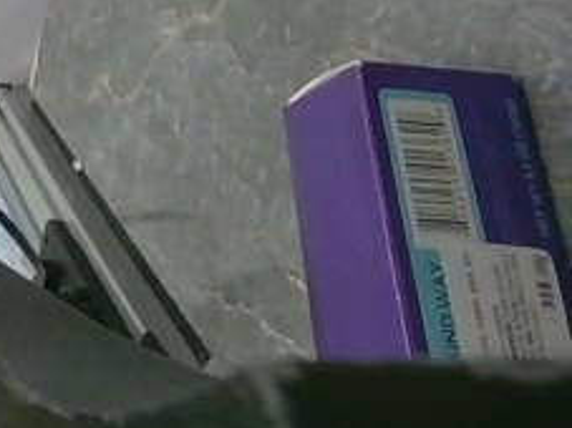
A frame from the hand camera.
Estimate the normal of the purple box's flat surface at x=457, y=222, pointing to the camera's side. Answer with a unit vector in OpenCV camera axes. (0.44, -0.27, -0.86)
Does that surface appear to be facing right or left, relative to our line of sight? right
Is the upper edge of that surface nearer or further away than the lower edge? further away
